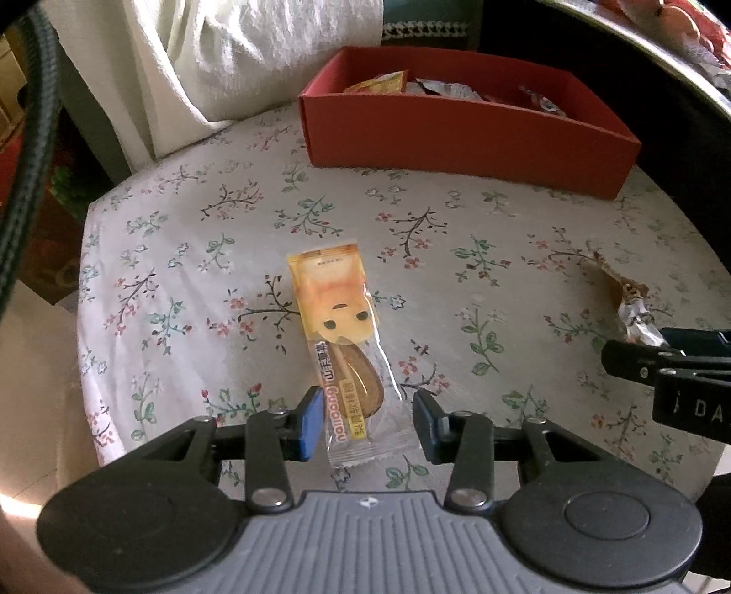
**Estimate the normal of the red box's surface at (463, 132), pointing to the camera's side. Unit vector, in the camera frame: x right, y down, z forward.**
[-0.11, 0.83, -0.55]

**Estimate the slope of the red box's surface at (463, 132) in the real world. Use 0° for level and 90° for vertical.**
86°.

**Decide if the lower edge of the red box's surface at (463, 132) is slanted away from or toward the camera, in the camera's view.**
Away.

